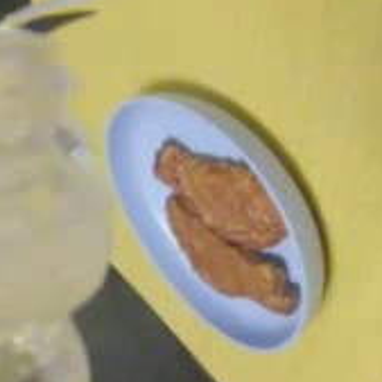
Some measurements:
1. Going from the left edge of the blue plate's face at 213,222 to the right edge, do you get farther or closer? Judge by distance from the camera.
closer
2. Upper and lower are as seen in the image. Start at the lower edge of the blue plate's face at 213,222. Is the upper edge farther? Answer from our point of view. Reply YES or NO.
NO
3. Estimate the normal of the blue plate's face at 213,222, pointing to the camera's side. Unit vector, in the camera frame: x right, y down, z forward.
(-0.78, 0.36, -0.51)
